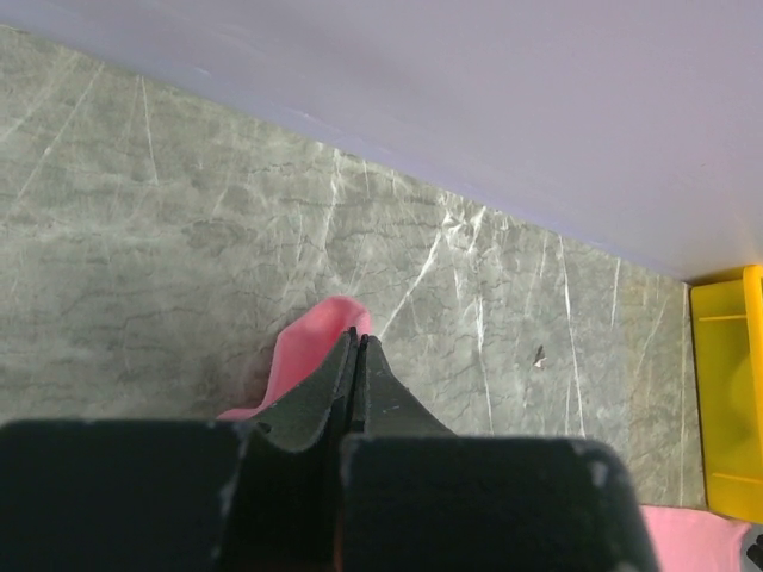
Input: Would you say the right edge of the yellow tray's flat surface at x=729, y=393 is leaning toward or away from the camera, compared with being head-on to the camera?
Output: toward
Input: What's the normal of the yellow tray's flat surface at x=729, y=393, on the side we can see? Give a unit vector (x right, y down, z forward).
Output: [-0.91, -0.12, -0.40]
